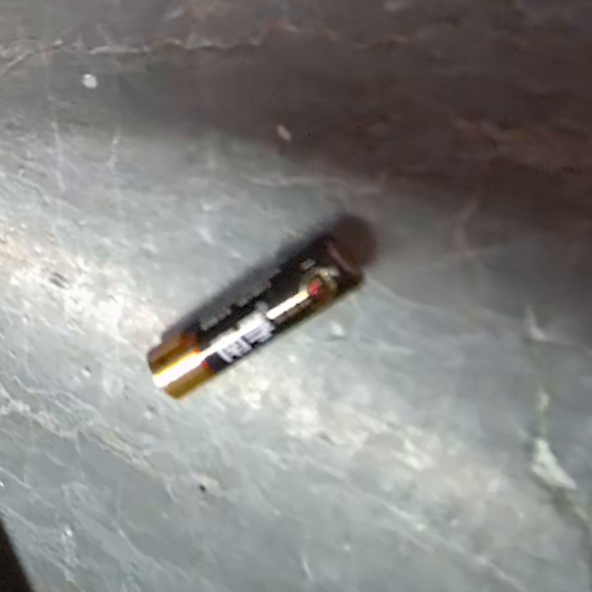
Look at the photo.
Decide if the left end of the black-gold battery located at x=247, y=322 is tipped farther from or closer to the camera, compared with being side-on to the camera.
Farther.

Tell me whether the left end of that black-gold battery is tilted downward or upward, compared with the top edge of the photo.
Down.

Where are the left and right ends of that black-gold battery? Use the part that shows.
x=154, y=383 and x=347, y=256

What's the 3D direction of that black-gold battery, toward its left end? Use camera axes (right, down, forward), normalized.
[-0.76, 0.57, 0.32]

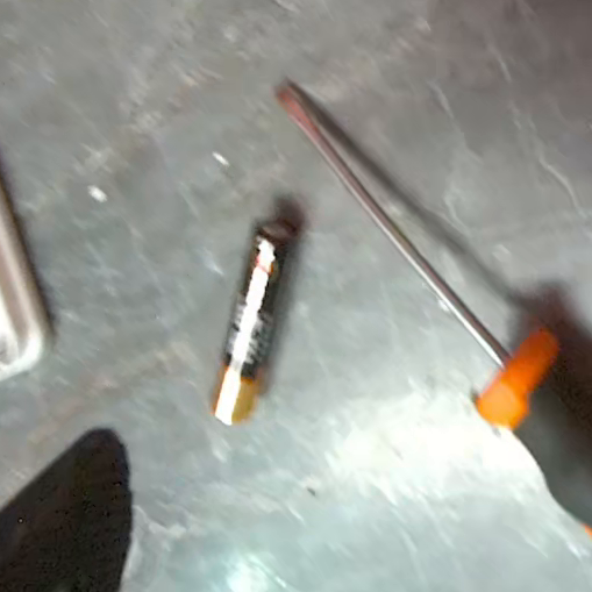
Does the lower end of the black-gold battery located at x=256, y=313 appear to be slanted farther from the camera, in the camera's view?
Yes.

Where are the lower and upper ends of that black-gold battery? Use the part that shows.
x=229, y=424 and x=280, y=211

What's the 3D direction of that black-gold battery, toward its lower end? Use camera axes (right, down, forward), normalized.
[-0.20, 0.86, 0.46]

